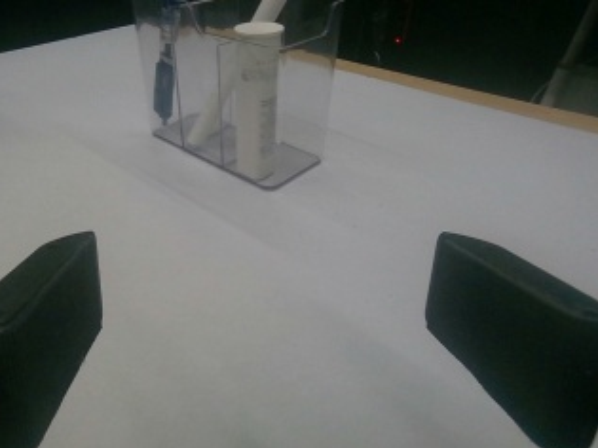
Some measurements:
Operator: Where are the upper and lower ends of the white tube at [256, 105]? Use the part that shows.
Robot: [258, 23] and [254, 179]
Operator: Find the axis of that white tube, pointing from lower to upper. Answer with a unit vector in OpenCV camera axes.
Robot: x=0.09, y=-0.77, z=-0.63
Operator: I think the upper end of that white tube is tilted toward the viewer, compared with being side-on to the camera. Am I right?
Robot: Yep.
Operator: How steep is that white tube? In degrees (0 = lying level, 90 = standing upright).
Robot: 88°.
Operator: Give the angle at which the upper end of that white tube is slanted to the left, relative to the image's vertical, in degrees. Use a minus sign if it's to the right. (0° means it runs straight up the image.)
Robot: -1
